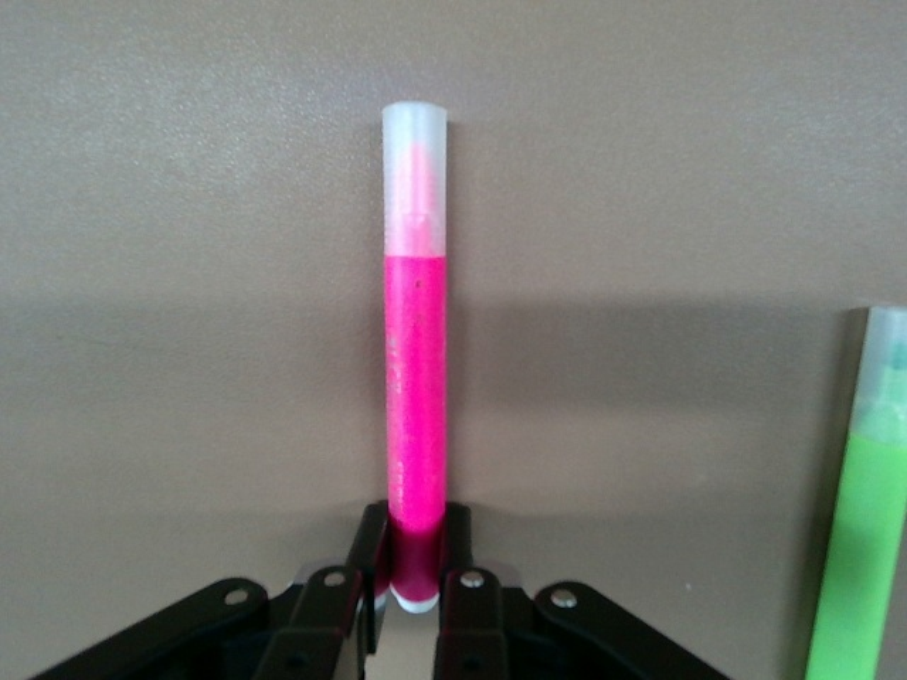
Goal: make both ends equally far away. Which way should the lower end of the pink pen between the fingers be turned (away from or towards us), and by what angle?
Turn it towards us by 13 deg
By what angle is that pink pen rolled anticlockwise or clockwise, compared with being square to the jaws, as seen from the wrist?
Clockwise by 1 deg
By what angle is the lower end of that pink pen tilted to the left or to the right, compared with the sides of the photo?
0 deg
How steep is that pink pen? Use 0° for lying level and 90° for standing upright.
2 deg
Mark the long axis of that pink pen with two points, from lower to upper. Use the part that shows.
(416, 612) and (413, 102)
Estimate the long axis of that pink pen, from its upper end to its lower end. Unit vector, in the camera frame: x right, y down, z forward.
[-0.01, 0.99, 0.15]
